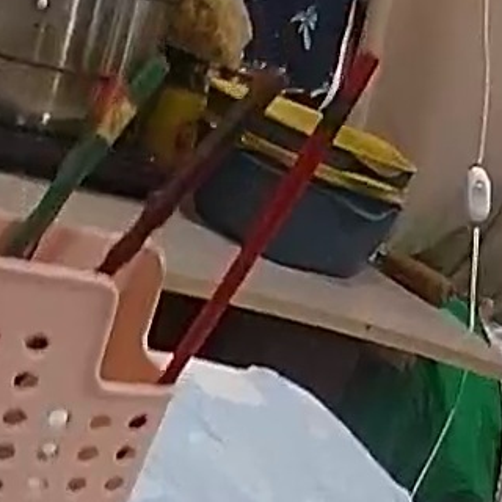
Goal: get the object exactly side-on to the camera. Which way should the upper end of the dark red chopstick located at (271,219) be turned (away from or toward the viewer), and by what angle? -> Turn it toward the viewer by 2 degrees
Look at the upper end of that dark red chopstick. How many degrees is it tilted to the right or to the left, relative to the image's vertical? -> To the right by 32 degrees
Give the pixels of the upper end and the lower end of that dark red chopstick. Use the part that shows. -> (372,52) and (163,385)
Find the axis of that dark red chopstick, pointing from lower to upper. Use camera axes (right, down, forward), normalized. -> x=0.56, y=-0.83, z=0.00
